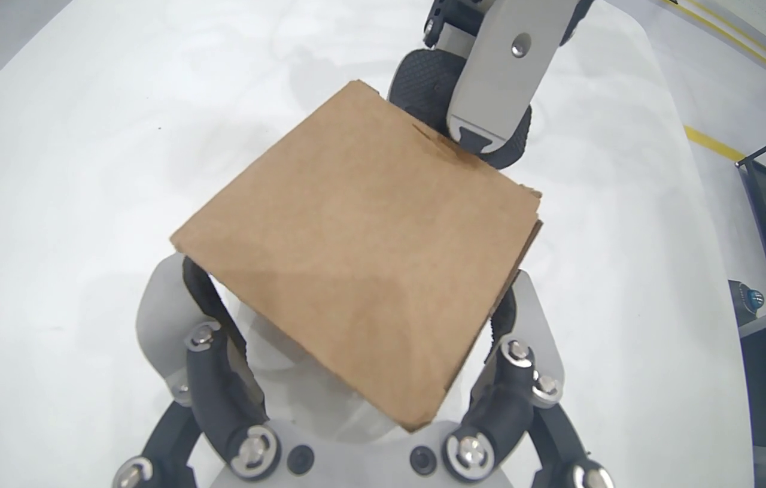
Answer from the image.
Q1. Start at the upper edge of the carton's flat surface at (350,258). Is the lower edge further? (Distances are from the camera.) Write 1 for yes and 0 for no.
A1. 0

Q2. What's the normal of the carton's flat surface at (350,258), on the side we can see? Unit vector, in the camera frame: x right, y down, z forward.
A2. [0.27, -0.32, -0.91]

